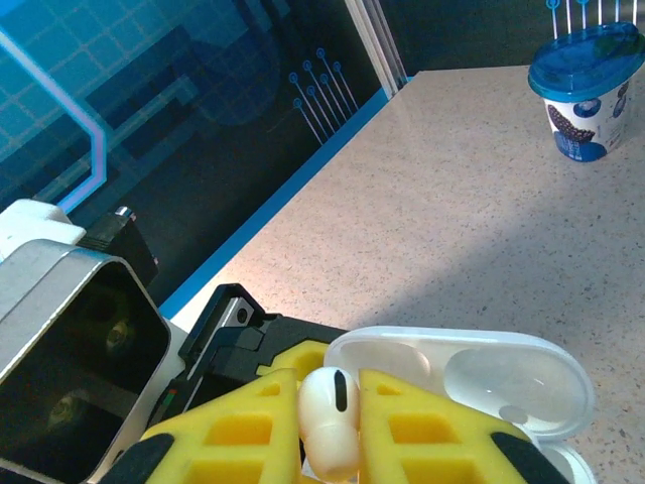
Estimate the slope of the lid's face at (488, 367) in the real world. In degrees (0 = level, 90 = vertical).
50°
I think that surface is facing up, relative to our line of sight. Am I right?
no
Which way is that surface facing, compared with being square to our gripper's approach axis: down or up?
up
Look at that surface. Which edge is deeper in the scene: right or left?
the left edge
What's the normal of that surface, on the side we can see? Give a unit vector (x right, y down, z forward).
(-0.52, 0.17, -0.84)
